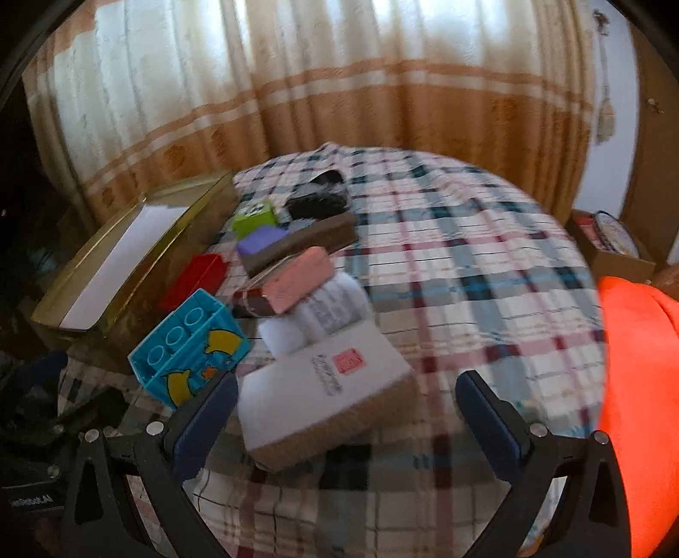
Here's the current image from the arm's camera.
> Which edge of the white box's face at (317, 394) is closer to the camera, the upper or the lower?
the lower edge
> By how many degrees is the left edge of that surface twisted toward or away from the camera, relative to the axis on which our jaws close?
away from the camera by 10°
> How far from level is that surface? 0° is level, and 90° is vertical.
1°
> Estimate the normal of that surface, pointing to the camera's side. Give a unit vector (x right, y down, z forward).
[-0.19, -0.76, -0.62]
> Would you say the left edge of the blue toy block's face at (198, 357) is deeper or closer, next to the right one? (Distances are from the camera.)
closer
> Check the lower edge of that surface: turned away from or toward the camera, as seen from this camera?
away from the camera
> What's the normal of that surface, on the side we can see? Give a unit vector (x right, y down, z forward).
[0.80, 0.25, -0.55]
